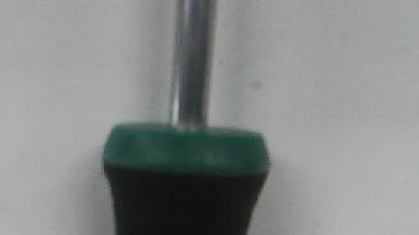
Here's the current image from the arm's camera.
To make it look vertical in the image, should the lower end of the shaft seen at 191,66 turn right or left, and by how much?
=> Turn it right by 3°.
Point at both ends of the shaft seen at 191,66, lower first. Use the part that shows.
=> 188,127 and 194,0
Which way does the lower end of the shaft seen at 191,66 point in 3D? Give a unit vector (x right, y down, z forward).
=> (-0.05, 1.00, 0.03)
